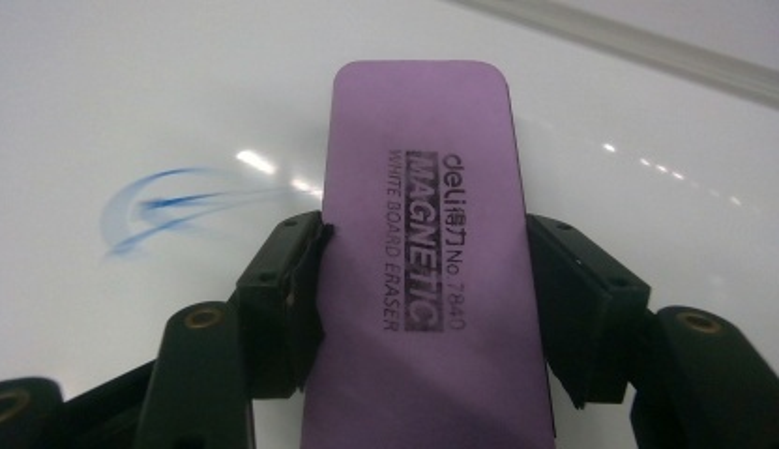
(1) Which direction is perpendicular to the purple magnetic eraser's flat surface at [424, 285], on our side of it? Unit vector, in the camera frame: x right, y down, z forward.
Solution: [-0.02, -0.32, -0.95]
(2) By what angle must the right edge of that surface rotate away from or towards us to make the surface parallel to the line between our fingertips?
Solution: turn it away from us by 3 degrees
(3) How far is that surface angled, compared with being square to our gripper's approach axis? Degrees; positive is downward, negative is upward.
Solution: -37
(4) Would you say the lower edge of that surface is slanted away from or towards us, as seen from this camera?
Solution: towards us
